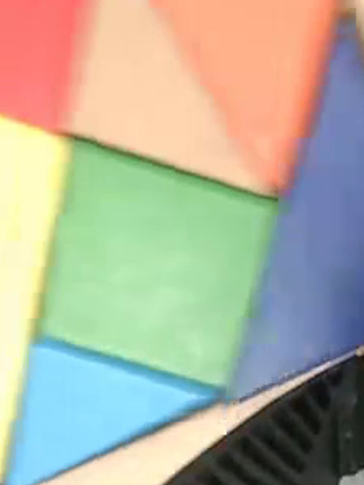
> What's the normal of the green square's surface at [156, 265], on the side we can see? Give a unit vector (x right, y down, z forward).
(-0.36, 0.22, -0.91)
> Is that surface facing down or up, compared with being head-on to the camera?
down
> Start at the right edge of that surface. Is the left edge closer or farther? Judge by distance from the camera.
farther
